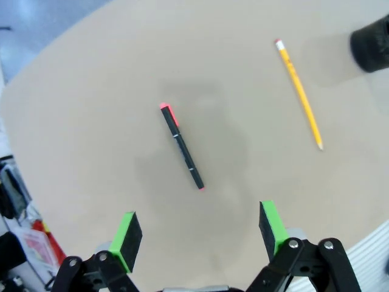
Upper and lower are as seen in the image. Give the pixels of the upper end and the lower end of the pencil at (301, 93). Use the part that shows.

(276, 39) and (322, 150)

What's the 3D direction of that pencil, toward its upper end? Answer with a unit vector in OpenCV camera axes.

x=-0.42, y=-0.90, z=-0.09

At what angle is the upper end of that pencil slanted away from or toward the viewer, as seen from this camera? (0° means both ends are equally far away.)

4 degrees toward

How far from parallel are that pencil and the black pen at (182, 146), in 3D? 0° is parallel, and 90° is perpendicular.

1 degree

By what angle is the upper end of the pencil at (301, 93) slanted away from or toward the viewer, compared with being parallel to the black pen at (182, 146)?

1 degree toward

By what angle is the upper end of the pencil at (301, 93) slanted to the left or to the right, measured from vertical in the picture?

22 degrees left

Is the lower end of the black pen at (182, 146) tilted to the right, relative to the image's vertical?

yes

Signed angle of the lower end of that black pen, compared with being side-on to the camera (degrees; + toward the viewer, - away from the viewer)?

-4

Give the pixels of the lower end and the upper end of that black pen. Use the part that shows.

(202, 190) and (163, 102)

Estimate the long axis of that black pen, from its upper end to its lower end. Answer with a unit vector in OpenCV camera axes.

x=0.40, y=0.91, z=0.08

